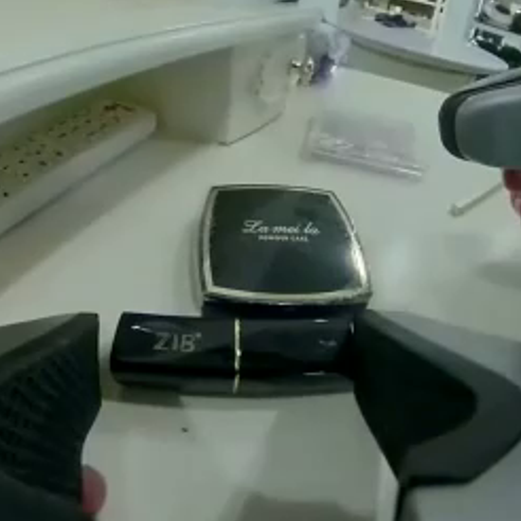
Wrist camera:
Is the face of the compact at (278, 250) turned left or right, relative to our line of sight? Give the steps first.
Normal (right, down, forward): (0.11, -0.62, -0.78)
Result: Right
